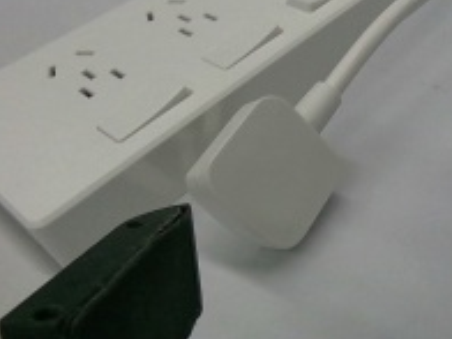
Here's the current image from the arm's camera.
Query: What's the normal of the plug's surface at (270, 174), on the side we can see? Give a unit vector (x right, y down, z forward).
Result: (0.42, -0.02, -0.91)
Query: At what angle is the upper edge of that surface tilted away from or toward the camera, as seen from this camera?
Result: away by 1°
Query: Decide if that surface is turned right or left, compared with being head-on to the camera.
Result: right
